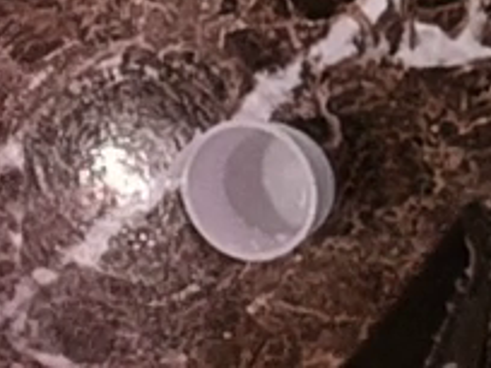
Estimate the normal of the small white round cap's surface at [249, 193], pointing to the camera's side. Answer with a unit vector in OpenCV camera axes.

[-0.18, 0.07, -0.98]

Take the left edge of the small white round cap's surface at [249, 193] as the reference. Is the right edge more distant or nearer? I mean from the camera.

Nearer

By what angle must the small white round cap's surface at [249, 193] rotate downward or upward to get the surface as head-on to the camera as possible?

Turn it upward by 5°

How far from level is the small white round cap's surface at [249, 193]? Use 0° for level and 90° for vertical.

4°

